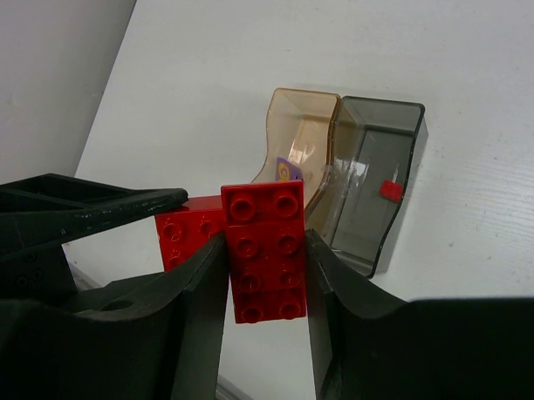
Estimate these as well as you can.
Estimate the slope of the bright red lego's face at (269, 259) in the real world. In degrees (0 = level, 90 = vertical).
40°.
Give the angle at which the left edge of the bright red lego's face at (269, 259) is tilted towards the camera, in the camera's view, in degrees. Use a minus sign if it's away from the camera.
0
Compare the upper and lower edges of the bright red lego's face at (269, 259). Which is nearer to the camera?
The upper edge.
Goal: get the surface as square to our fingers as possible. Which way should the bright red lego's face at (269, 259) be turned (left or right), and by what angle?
Turn it 2° left.
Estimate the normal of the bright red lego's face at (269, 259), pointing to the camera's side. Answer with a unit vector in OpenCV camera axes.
(-0.01, 0.26, -0.97)
